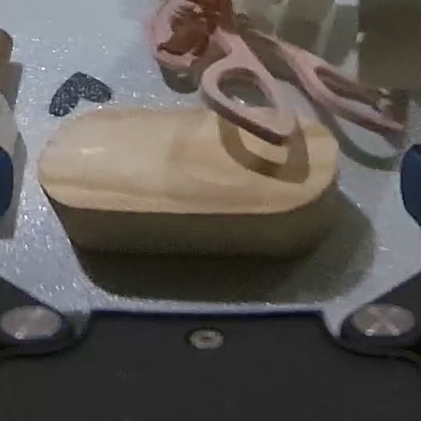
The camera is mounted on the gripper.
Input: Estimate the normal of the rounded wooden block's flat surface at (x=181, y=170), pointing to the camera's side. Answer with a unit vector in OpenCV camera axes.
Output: (-0.13, -0.56, -0.82)
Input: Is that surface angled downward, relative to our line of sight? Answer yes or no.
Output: no
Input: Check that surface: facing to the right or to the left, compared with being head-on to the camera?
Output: left
